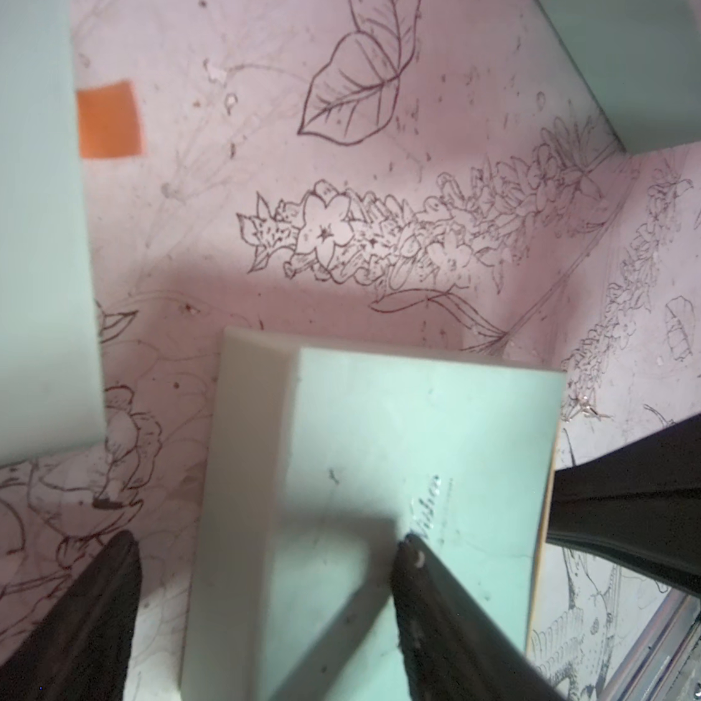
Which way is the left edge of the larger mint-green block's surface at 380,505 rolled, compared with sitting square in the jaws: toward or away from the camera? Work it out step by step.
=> Normal (right, down, forward): (0.63, 0.15, -0.76)
Line between the fingertips: (0.98, -0.01, 0.19)
Result: Toward
